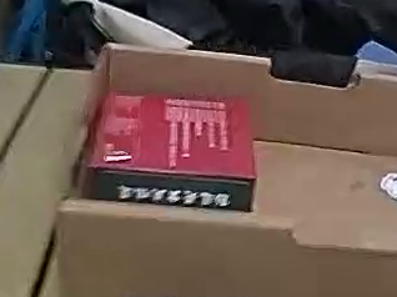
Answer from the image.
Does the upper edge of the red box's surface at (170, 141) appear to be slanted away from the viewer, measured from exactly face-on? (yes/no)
Yes.
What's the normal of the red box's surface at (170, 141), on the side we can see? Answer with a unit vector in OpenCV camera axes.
x=0.12, y=-0.85, z=-0.52
